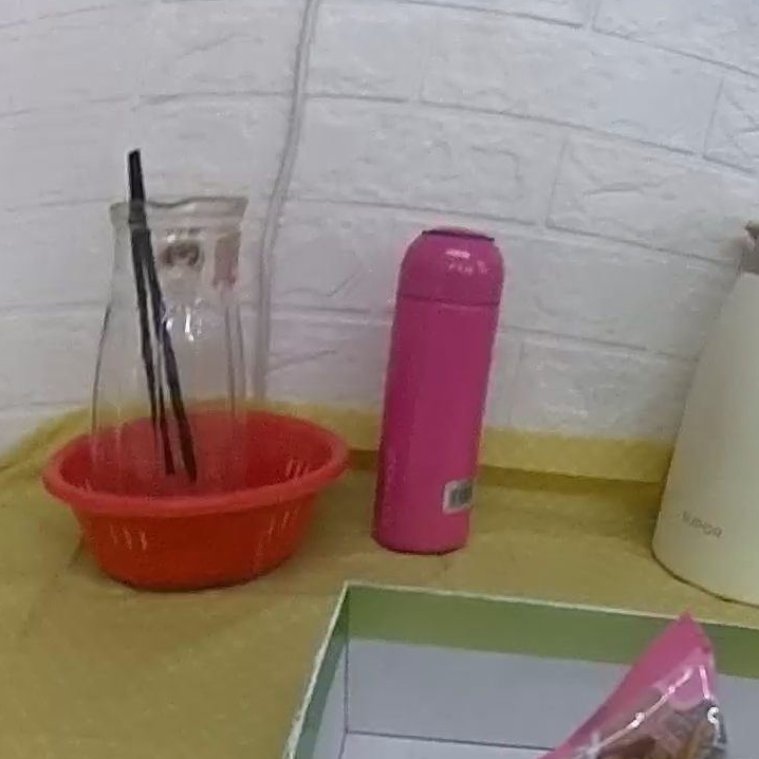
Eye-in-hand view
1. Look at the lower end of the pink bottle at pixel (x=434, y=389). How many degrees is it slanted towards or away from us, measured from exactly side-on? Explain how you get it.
Ends: lower (x=421, y=553); upper (x=453, y=228)
Axis, upper to lower (right, down, forward): x=-0.06, y=0.99, z=0.14
Result: away by 9 degrees
